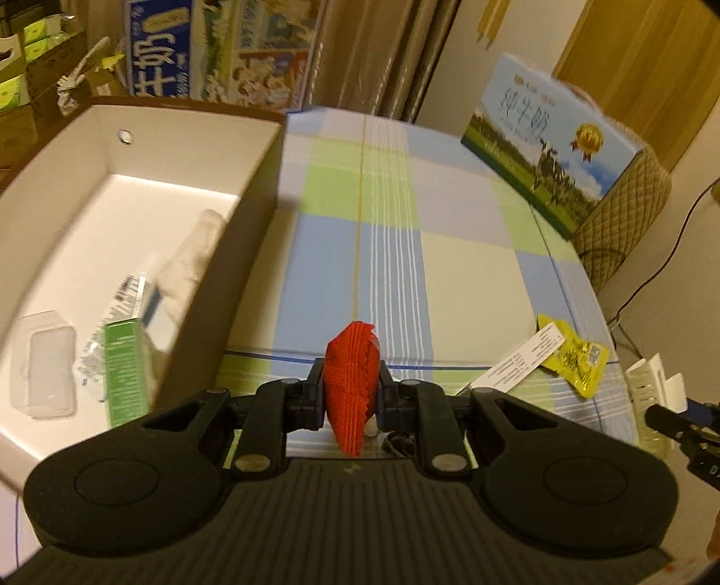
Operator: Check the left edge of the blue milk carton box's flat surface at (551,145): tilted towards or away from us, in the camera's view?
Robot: Away.
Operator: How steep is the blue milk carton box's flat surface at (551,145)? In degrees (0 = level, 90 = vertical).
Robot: 90°.
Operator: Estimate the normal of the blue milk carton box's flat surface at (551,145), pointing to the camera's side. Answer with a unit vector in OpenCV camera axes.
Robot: x=-0.78, y=0.37, z=-0.50
